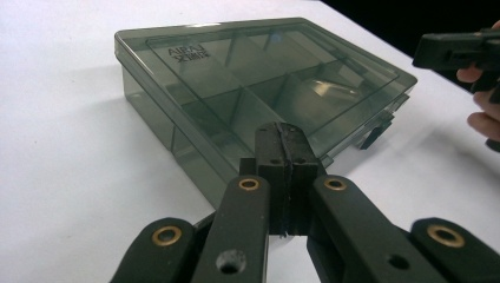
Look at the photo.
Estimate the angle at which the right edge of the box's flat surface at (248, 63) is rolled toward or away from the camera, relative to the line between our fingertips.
16° away from the camera.
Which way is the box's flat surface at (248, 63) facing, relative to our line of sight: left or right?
Right.
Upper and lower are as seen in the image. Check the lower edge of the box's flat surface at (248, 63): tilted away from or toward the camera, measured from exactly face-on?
Toward the camera.
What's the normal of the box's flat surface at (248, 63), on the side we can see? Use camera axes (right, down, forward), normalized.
[0.28, -0.69, -0.67]
